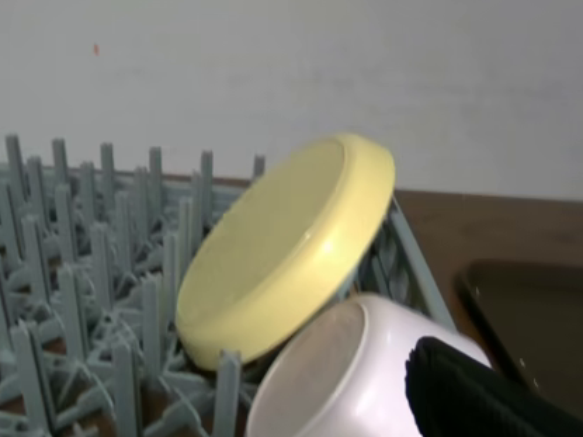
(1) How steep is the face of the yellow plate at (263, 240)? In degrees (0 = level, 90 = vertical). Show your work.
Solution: Normal (right, down, forward): x=-0.68, y=-0.63, z=-0.37
Up: x=0.15, y=-0.87, z=-0.47
Result: 51 degrees
